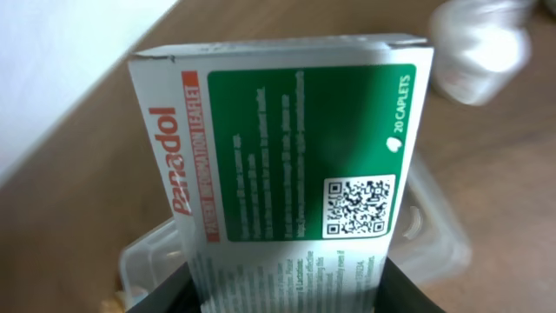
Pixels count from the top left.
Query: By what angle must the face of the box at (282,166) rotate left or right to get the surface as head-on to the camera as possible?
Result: Turn it right by 1 degree.
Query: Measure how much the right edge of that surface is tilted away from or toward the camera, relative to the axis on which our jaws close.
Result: Toward the camera by 2 degrees.
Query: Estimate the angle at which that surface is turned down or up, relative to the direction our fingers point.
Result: Down by 1 degree.
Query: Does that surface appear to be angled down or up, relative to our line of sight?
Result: Down.
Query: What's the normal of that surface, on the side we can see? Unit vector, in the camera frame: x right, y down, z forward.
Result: [-0.03, 0.43, -0.90]
